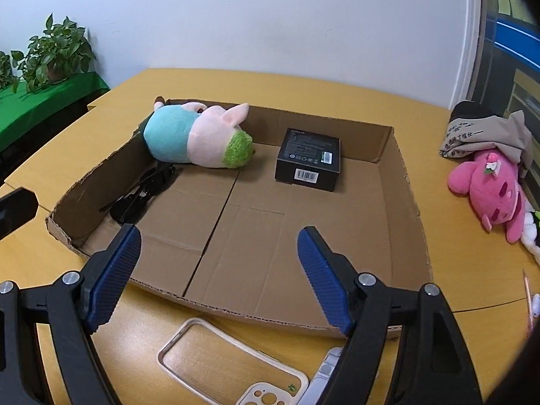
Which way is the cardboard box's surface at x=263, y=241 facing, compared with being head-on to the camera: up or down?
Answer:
Up
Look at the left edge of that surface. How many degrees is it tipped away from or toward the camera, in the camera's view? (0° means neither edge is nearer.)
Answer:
Toward by 6°
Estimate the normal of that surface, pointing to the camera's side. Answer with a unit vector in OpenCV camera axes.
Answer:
x=0.09, y=-0.67, z=-0.74
